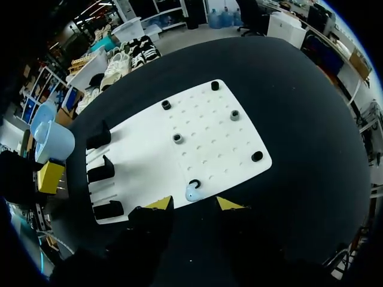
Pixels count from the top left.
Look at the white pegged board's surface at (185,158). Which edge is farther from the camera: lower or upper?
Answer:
Upper.
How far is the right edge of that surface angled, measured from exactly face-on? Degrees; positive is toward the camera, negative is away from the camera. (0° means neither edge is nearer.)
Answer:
13
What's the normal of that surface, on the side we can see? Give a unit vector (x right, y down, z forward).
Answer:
[-0.18, -0.32, -0.93]
